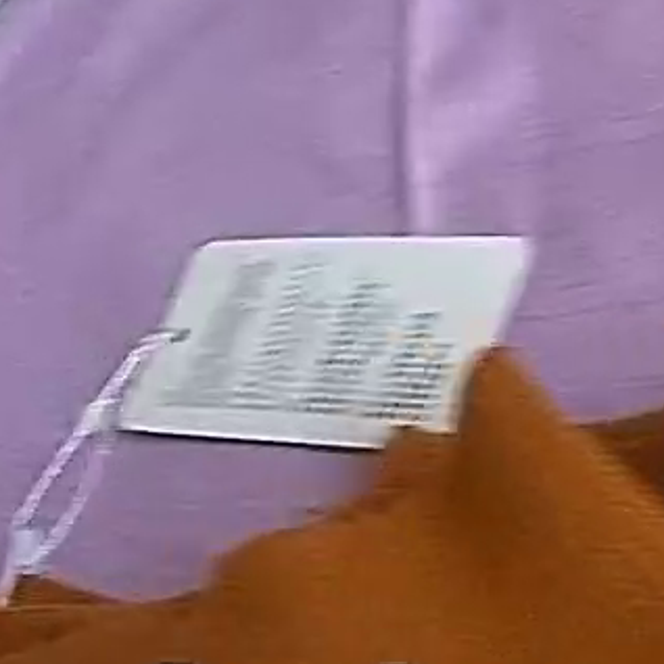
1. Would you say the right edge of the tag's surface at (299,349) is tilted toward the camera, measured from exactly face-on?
yes
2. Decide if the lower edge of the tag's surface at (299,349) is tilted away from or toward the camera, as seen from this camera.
toward
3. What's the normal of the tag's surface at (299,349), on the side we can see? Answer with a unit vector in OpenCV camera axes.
x=-0.56, y=-0.52, z=-0.64
